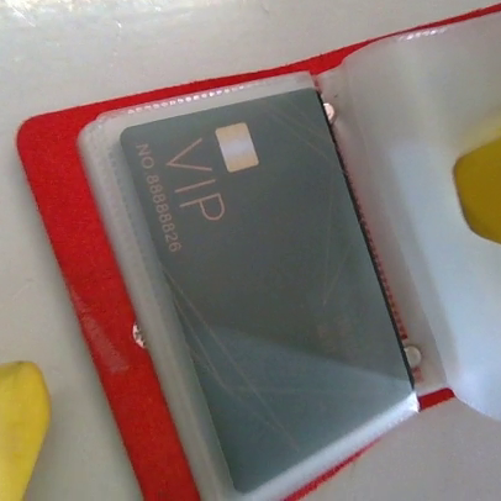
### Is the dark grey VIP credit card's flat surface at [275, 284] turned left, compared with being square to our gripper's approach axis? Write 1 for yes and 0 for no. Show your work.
Normal (right, down, forward): (0.35, -0.05, -0.93)
Fingers: (0.04, -0.52, 0.86)
Result: 0

